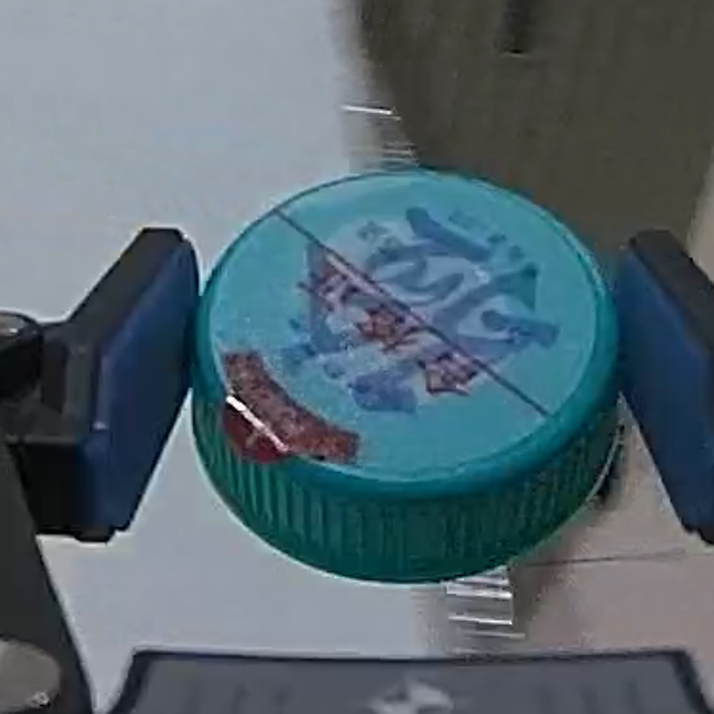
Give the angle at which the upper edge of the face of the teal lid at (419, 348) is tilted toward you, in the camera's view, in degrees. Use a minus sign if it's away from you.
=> -38
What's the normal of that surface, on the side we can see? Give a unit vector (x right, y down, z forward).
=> [-0.01, -0.61, -0.79]
